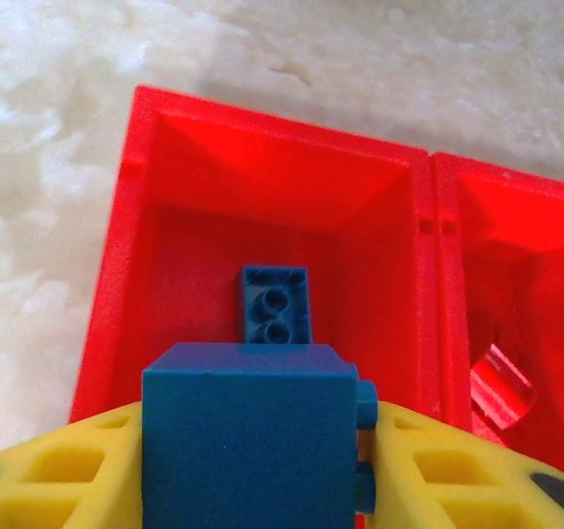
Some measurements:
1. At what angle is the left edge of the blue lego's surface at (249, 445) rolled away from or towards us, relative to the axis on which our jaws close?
towards by 1 degree
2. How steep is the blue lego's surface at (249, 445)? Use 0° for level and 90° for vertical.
20 degrees
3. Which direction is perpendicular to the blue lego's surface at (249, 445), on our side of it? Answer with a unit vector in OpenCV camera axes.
(0.08, 0.00, -1.00)
